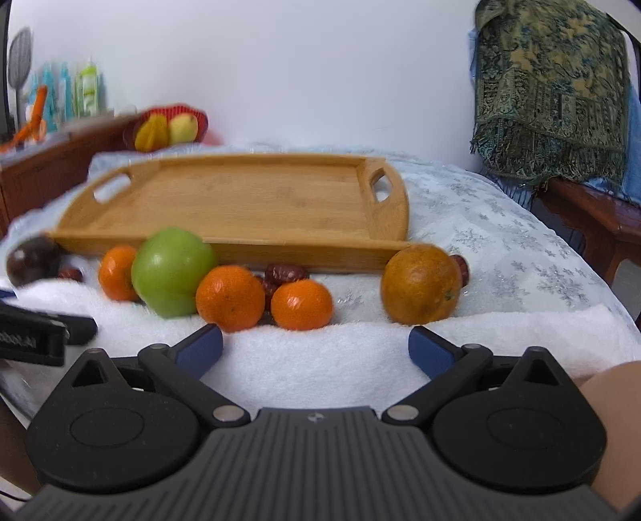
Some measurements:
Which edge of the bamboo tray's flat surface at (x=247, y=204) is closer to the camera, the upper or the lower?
The lower edge
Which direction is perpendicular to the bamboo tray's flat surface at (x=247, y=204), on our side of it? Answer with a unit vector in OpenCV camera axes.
[0.03, -0.83, -0.56]
